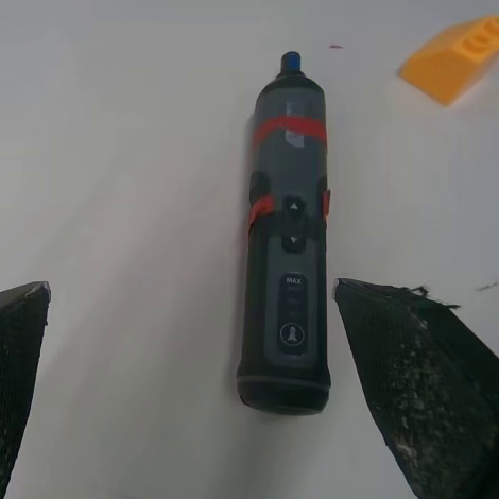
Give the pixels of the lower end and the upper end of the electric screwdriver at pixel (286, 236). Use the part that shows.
(285, 414) and (287, 52)
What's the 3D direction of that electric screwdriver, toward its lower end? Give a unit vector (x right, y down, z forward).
x=-0.04, y=0.88, z=-0.48
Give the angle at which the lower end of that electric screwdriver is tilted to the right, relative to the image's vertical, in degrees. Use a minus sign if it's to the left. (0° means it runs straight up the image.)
0
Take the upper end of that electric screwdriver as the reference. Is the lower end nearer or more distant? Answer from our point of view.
Nearer
